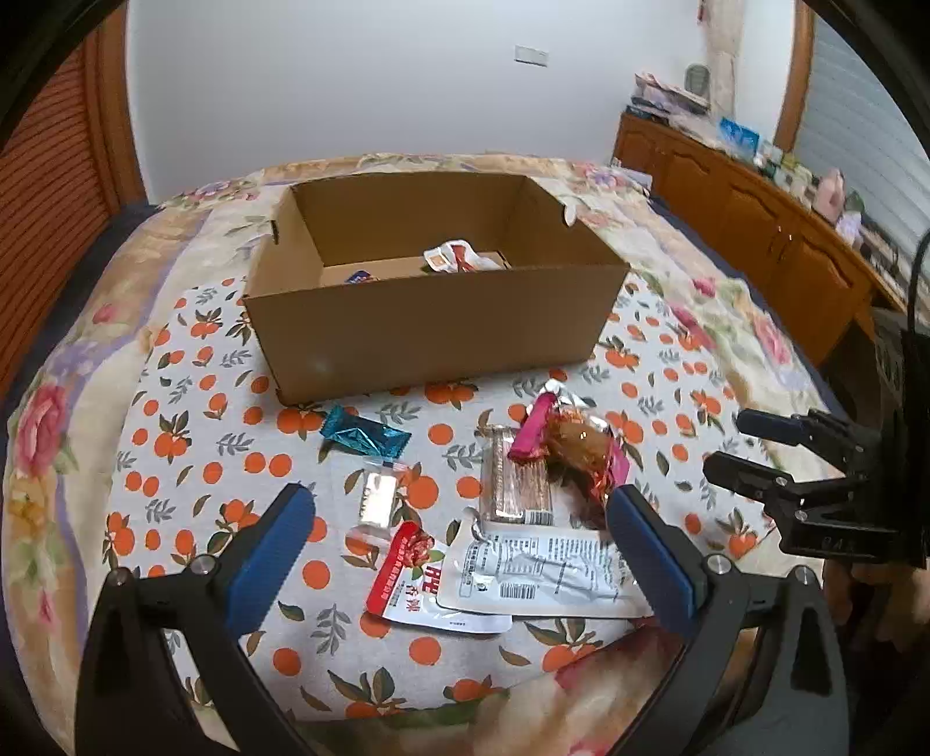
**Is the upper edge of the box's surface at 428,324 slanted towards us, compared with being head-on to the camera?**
Yes

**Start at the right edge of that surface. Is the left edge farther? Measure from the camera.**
No

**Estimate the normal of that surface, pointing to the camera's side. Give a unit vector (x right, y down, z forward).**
(0.27, 0.78, -0.57)

